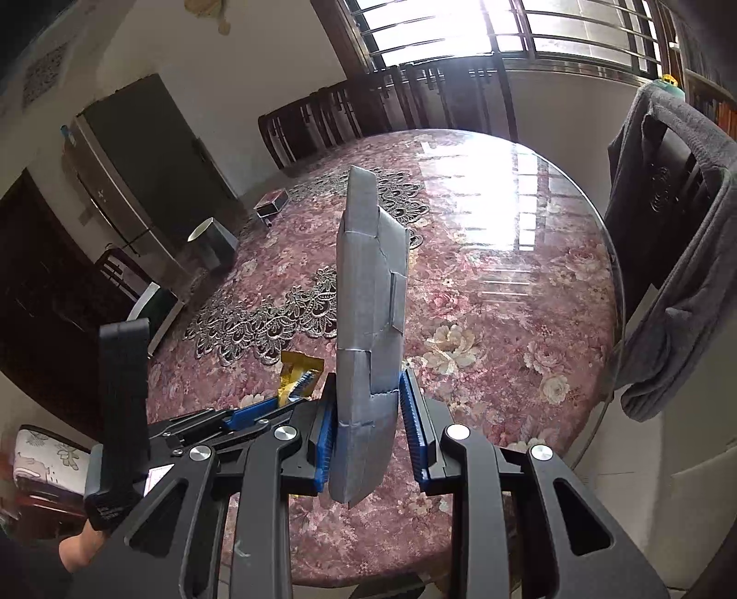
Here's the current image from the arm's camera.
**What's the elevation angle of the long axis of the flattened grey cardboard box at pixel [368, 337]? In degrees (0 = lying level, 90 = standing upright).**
39 degrees

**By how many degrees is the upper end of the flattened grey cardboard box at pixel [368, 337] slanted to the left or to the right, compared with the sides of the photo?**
Right by 2 degrees

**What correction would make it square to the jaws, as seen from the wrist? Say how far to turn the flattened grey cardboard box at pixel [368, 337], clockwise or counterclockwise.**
Turn it CCW by 1 degree

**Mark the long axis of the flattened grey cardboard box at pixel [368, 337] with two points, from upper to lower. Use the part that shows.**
[373, 166] and [364, 506]

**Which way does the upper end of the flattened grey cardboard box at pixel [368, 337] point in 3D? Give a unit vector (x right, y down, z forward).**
x=0.03, y=-1.00, z=-0.03

